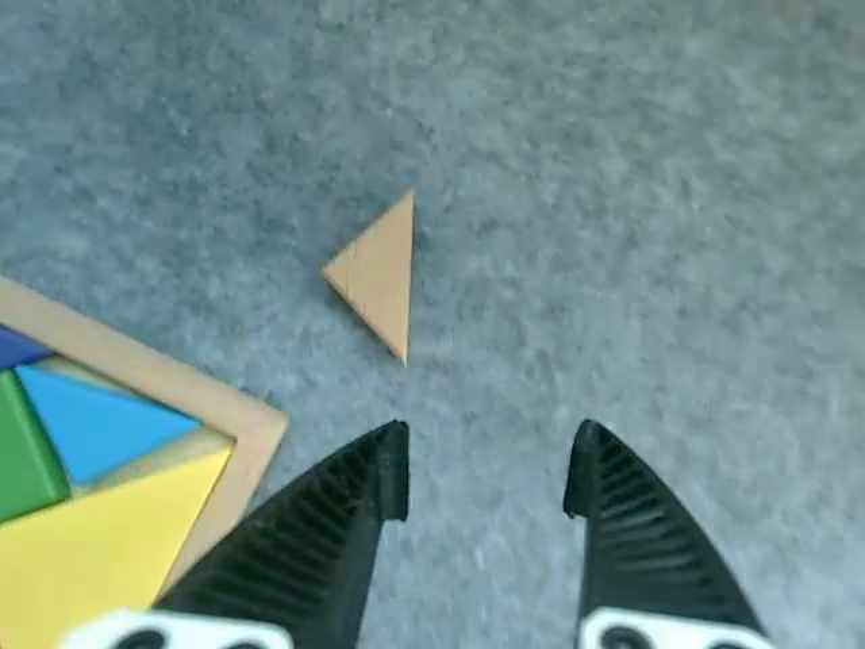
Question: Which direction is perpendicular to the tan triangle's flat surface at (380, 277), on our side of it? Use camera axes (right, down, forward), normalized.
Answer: [0.07, -0.02, -1.00]

